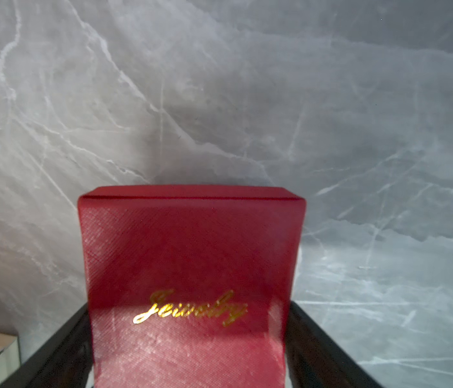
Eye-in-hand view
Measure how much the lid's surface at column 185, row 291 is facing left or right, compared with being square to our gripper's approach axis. 1 deg right.
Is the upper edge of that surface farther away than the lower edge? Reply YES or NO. NO
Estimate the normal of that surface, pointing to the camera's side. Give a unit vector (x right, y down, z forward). (0.18, 0.20, -0.96)
